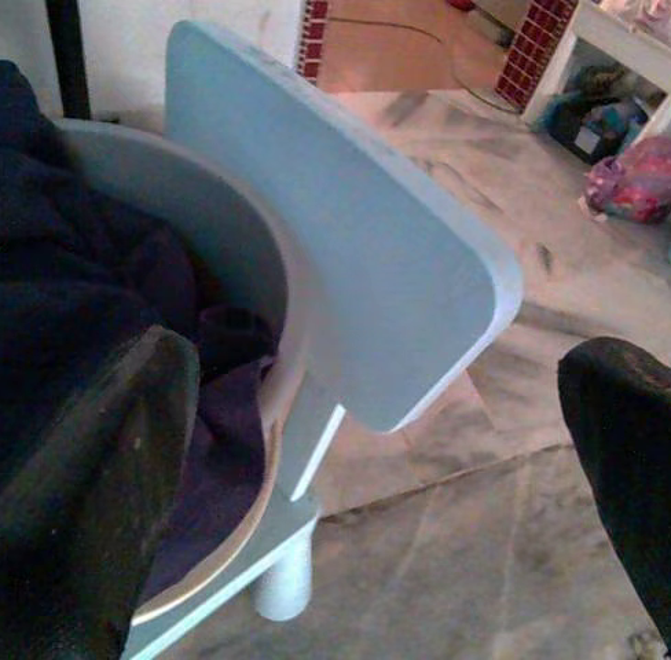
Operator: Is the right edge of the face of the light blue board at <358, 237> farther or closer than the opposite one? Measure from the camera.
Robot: Closer
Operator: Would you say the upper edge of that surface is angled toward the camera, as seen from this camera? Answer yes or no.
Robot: Yes
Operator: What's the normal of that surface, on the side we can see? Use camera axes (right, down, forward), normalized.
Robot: x=-0.71, y=0.28, z=-0.65
